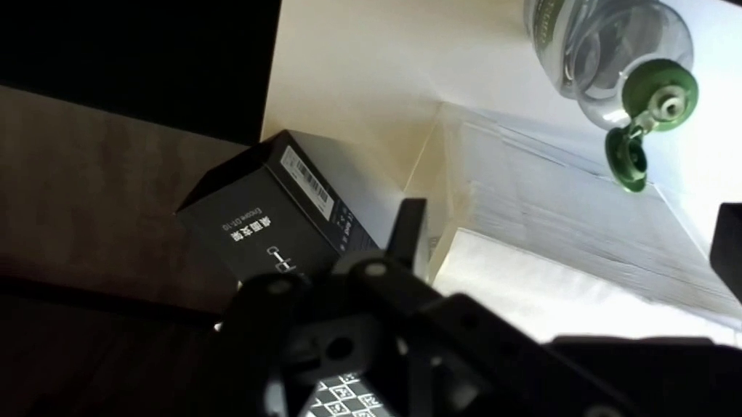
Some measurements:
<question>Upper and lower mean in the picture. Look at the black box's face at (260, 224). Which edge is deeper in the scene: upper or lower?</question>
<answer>Lower</answer>
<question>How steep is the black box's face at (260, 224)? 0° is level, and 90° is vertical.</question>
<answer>2 degrees</answer>
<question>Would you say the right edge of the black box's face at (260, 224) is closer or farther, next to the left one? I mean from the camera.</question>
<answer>Closer</answer>
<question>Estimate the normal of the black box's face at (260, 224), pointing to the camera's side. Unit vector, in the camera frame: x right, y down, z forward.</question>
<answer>x=-0.13, y=0.54, z=-0.83</answer>
